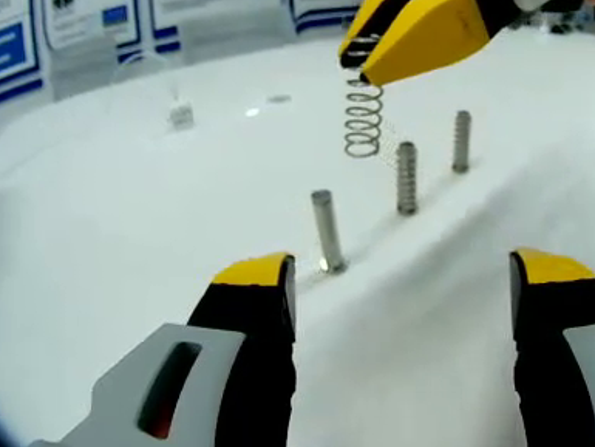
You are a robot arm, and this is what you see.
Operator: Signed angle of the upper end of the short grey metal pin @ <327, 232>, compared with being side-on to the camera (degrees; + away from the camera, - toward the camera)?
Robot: -42
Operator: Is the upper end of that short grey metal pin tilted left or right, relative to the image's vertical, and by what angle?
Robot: 10 deg left
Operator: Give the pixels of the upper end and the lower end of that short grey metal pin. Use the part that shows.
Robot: <320, 190> and <335, 273>
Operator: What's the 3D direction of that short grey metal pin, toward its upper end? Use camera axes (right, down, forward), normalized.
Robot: [-0.16, -0.76, -0.62]
